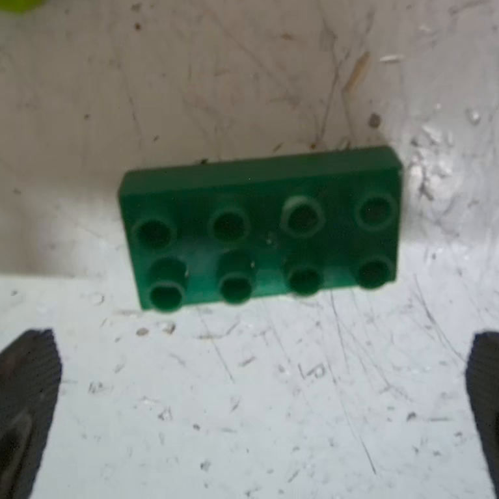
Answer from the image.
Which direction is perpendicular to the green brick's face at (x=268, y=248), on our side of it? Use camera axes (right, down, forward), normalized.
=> x=0.03, y=0.61, z=-0.79
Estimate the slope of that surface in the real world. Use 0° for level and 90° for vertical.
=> 2°
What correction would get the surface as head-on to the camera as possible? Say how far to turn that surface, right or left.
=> Turn it 5° left
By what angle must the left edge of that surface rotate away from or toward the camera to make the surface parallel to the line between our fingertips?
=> Turn it 3° away from the camera
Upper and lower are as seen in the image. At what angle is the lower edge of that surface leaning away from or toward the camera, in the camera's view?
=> 37° away
